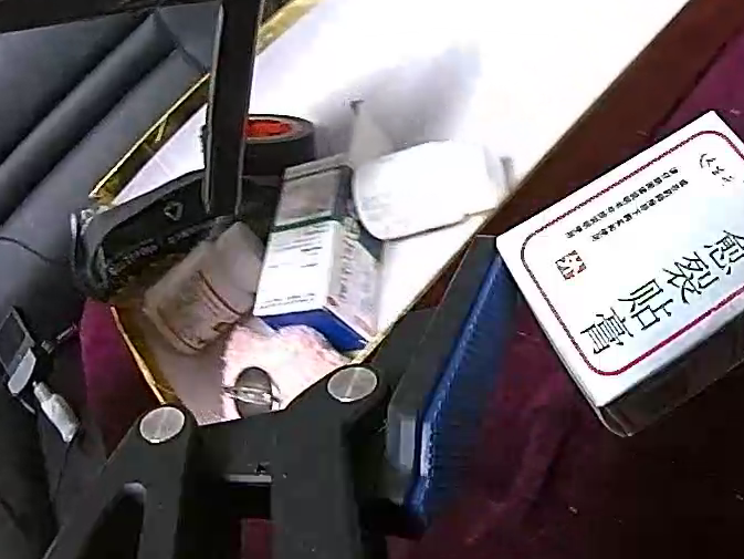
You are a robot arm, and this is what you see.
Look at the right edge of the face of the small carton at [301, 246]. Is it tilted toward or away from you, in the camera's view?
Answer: Toward me.
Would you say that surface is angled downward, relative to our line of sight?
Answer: No.
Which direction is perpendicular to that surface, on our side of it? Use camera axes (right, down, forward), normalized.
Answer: (-0.51, -0.49, -0.70)
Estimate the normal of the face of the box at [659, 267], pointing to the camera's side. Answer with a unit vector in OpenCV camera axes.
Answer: (-0.44, -0.36, -0.83)
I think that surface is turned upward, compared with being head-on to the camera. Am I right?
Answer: Yes.
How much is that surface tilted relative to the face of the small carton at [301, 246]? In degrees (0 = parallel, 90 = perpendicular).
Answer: 11 degrees.
